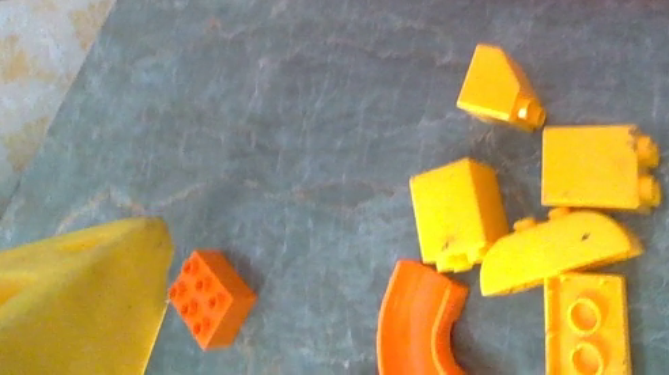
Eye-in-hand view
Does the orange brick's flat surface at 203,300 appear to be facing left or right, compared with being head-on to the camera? Left
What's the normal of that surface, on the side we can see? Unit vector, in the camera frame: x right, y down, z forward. (-0.60, -0.12, -0.79)
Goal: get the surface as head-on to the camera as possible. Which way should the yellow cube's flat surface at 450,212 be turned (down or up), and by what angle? Turn it 6° down
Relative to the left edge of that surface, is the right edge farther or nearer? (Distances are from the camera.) Nearer
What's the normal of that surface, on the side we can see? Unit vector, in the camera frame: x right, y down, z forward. (-0.63, -0.15, -0.76)
